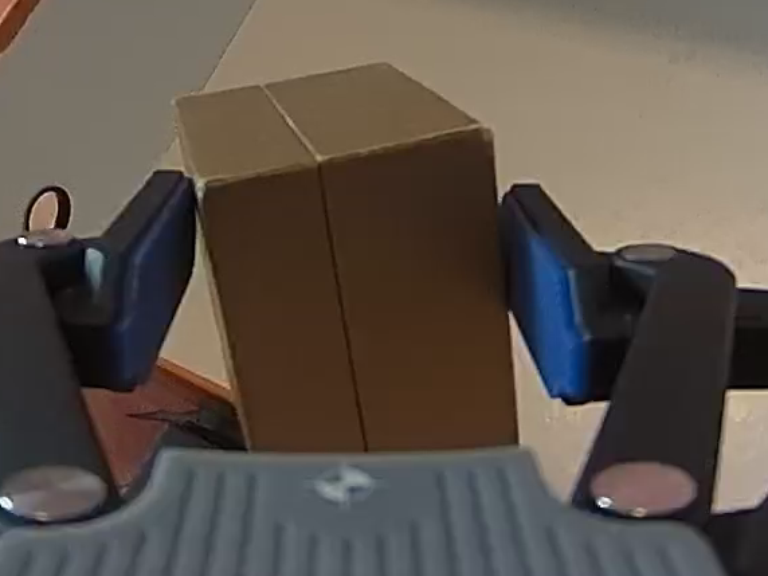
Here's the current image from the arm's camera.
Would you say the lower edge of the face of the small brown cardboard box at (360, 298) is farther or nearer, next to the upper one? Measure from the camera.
farther
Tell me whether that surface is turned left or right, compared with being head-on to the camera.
right
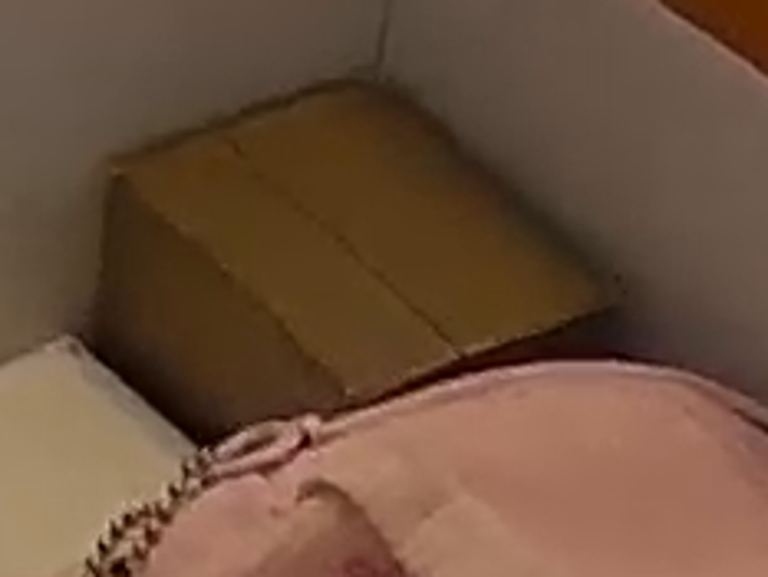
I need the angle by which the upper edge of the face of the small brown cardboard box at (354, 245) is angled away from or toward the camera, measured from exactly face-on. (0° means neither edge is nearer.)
away from the camera by 50°
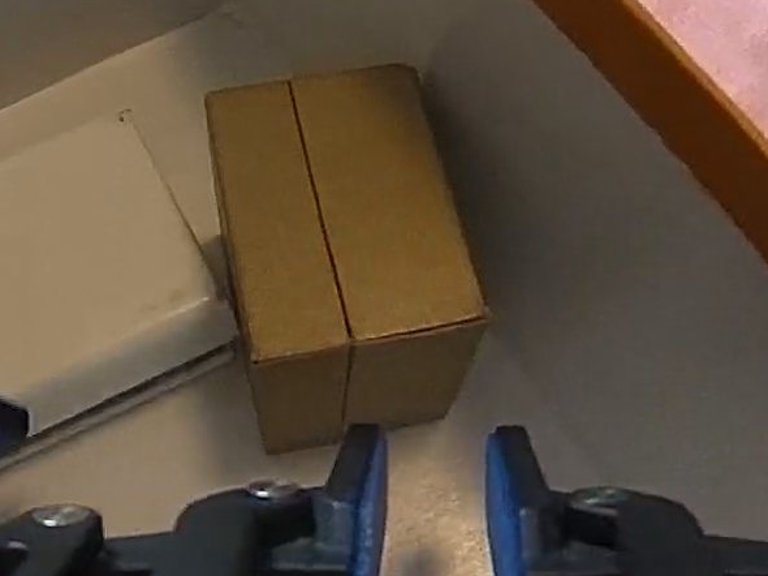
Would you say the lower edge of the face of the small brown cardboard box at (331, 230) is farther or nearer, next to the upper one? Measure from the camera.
nearer
